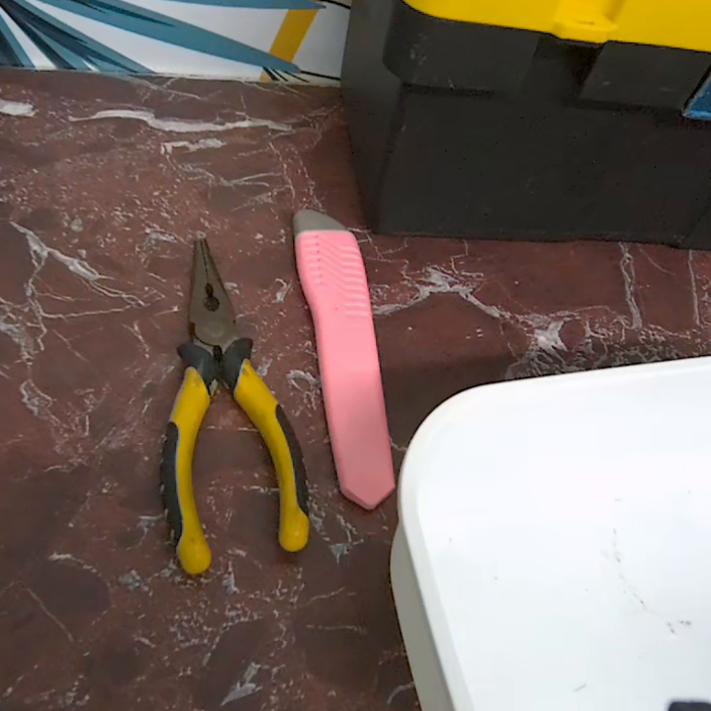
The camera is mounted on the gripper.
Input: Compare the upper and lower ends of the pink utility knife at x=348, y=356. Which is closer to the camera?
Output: Lower.
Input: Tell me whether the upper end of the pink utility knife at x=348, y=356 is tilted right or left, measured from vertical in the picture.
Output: Left.
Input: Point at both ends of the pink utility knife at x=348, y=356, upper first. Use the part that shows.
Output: x=325, y=206 and x=371, y=507
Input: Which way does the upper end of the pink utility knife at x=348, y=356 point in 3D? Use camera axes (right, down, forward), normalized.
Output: (-0.14, -0.84, 0.52)
